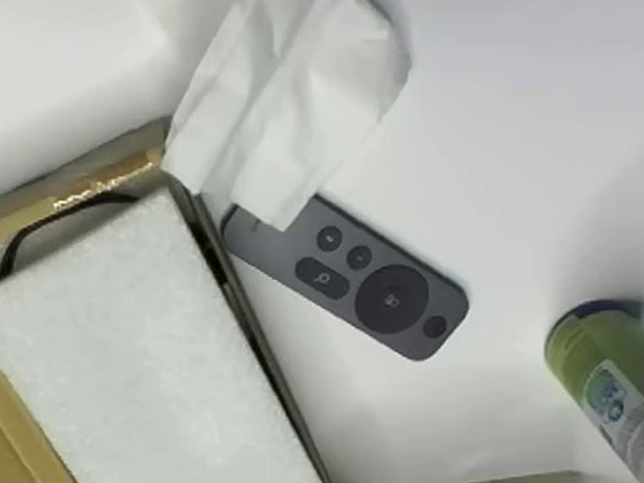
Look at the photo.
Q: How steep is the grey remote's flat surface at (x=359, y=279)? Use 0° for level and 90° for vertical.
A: 1 degree
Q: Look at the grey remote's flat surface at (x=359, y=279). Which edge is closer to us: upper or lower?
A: the upper edge
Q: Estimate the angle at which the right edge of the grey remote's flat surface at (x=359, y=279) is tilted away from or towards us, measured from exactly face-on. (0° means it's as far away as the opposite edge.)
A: 14 degrees away from us
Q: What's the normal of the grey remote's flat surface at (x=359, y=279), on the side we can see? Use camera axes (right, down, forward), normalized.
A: x=0.19, y=0.32, z=-0.93
